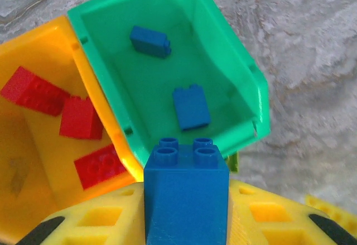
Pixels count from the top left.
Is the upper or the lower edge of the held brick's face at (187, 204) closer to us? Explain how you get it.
Normal (right, down, forward): x=-0.01, y=0.13, z=-0.99
Result: upper
